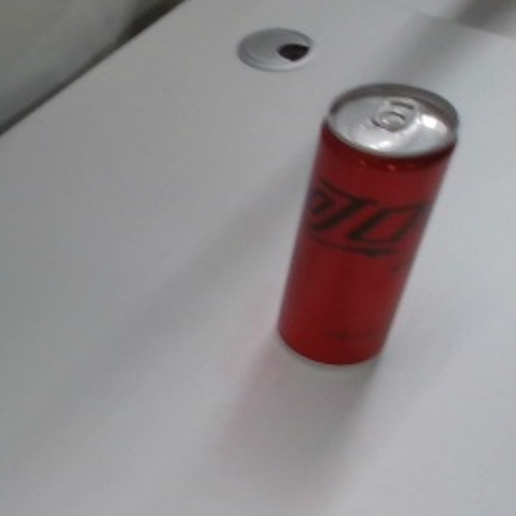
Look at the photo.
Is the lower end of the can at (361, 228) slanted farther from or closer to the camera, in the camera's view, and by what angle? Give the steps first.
Ends: lower (325, 364); upper (399, 85)
Axis, upper to lower (right, down, forward): (-0.12, 0.80, 0.59)
Result: Farther by 34°
